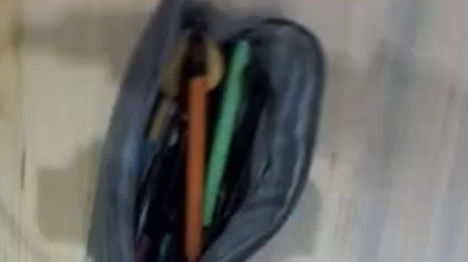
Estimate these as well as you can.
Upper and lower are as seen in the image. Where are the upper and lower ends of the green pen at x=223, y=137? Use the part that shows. x=243, y=40 and x=204, y=225
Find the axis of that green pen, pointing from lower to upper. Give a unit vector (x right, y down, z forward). [0.17, -0.98, 0.10]
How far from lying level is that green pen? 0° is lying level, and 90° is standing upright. 5°
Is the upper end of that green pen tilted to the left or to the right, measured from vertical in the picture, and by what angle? to the right by 12°
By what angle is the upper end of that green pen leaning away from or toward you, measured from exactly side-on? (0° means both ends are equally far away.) away from me by 5°
